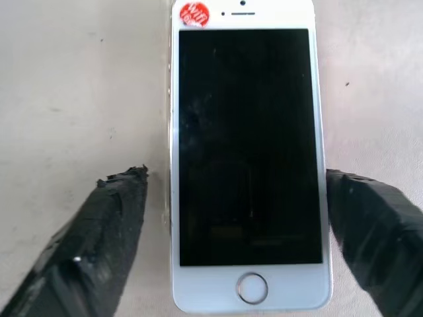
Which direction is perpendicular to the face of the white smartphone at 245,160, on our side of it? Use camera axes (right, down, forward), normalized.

(0.02, -0.12, -0.99)

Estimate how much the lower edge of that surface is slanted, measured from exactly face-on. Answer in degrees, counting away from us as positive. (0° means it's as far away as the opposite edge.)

-7

